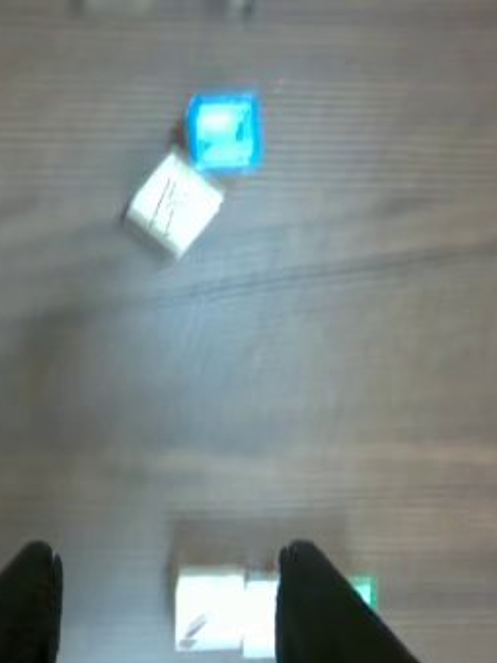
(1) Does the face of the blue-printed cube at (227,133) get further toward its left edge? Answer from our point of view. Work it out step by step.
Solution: Normal (right, down, forward): (0.20, 0.05, -0.98)
Result: No.
